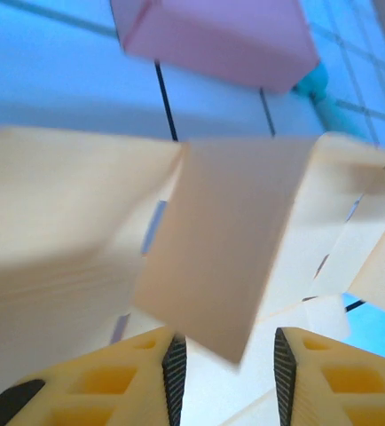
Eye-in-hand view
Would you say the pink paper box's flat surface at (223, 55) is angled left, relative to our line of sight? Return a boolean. false
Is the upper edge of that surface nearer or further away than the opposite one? nearer
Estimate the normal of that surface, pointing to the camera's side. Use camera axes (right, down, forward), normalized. (0.25, 0.94, -0.24)
